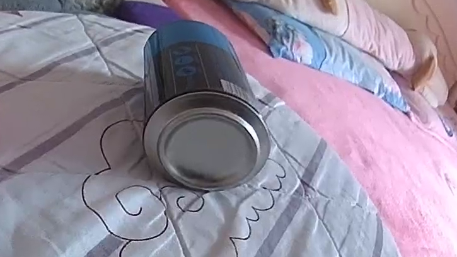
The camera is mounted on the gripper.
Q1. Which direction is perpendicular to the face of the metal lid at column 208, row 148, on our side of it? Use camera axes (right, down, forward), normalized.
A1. x=0.13, y=0.52, z=-0.85

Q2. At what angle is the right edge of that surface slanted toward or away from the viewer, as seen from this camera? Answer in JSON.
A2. {"direction": "away", "degrees": 6}

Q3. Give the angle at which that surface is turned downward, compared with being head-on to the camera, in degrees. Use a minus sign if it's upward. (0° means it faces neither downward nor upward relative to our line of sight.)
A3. 34

